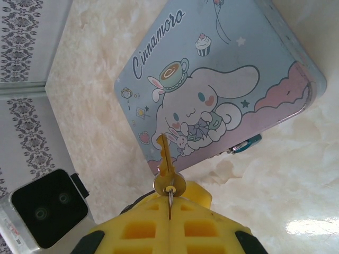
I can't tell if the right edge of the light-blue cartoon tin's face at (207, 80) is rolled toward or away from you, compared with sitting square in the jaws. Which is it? toward me
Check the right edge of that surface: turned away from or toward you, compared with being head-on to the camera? toward me
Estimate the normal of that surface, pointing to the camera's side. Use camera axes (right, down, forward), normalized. [-0.69, 0.21, -0.70]
